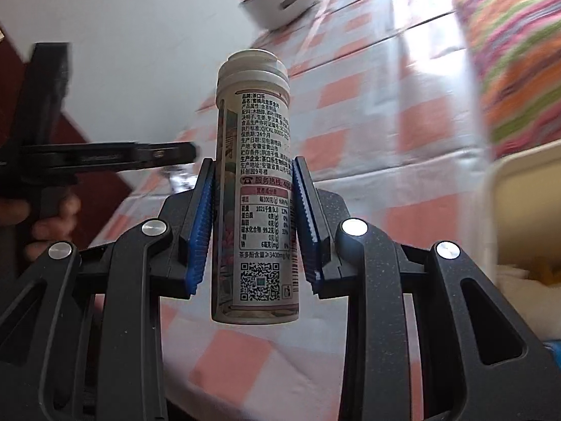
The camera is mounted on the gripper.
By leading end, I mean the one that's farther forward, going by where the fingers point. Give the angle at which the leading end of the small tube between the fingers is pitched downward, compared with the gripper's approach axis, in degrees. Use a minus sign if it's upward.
-41

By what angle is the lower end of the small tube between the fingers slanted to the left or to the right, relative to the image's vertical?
1° to the right

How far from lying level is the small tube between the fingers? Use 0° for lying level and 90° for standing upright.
27°

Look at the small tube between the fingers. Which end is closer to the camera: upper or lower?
the lower end

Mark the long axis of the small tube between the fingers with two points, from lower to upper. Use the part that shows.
(257, 323) and (251, 49)

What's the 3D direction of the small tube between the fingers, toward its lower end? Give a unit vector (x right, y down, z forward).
[0.06, 0.97, -0.22]

